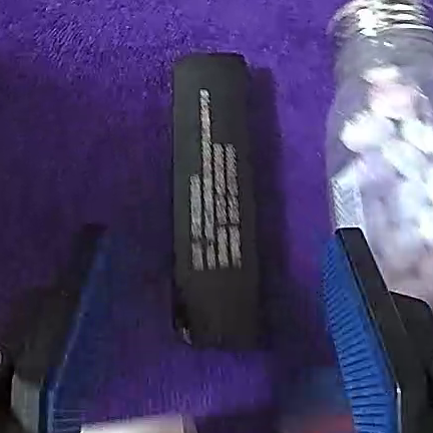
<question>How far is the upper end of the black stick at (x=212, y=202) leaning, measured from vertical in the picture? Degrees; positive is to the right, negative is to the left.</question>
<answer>0</answer>
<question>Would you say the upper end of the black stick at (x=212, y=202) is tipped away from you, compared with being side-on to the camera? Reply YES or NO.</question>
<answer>YES</answer>
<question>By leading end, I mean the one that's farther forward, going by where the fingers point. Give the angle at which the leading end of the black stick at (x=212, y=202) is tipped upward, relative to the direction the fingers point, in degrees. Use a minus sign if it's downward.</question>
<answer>45</answer>
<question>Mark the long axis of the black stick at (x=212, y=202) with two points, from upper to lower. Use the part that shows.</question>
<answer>(x=211, y=52) and (x=213, y=350)</answer>
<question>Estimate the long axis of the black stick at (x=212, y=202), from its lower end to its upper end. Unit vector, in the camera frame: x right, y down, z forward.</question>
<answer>x=-0.01, y=-0.95, z=0.31</answer>
